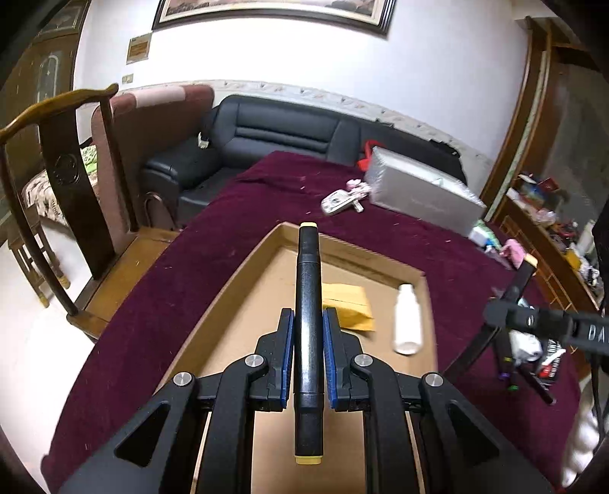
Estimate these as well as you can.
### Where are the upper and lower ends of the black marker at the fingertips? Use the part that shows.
(309,222) and (308,464)

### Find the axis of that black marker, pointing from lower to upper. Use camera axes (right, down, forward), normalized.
(0.01, -0.74, 0.67)

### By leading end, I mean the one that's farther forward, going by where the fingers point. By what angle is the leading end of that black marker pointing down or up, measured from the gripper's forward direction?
Up by 35 degrees

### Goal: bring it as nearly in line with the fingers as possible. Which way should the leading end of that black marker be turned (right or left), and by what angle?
Turn it left by 1 degree

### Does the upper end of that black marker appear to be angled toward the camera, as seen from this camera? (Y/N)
N

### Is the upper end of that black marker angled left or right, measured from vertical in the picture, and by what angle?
0 degrees

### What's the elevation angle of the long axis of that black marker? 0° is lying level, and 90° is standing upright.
9 degrees

